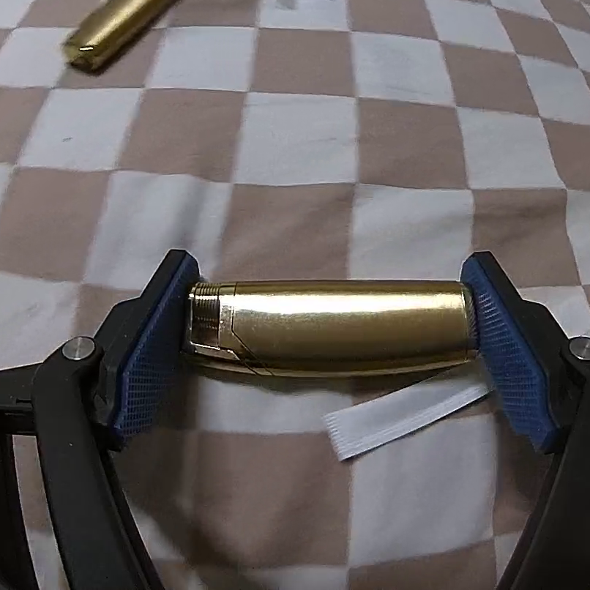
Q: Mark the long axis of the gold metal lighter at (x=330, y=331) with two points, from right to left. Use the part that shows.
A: (x=475, y=322) and (x=185, y=327)
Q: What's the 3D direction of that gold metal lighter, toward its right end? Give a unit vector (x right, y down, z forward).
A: [1.00, 0.00, -0.03]
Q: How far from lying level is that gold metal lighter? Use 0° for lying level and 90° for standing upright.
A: 5°
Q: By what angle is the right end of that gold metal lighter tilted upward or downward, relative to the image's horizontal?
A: up by 1°
